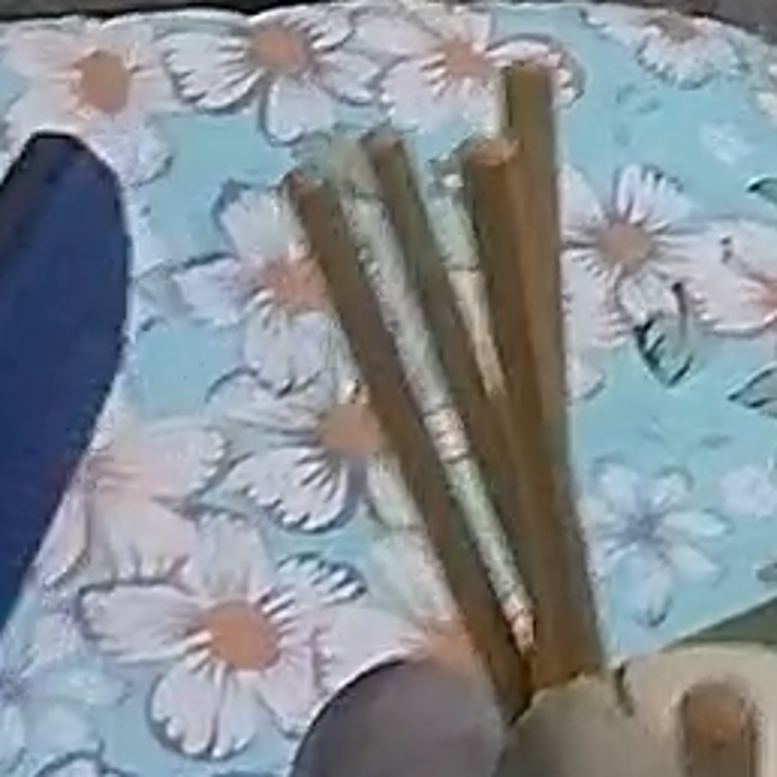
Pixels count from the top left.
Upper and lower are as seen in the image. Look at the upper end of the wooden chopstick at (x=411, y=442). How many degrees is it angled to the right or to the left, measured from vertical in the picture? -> 22° to the left
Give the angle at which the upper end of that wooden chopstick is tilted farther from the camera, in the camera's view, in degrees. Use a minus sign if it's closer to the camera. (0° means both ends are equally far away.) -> -28
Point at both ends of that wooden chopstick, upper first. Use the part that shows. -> (x=303, y=167) and (x=527, y=711)
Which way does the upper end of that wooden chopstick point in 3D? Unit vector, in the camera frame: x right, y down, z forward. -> x=-0.32, y=-0.84, z=-0.44
